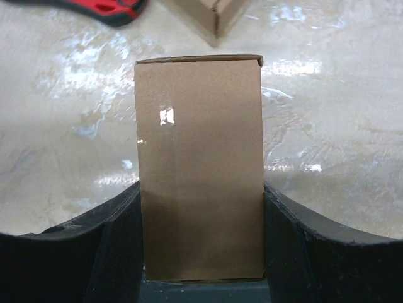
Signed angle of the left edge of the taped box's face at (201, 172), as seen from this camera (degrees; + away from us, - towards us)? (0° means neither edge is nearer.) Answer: 1
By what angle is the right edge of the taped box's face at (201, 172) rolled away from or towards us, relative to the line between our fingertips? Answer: Away from us by 1 degree
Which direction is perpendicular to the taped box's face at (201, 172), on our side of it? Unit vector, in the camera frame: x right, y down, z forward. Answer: (-0.01, 0.03, -1.00)
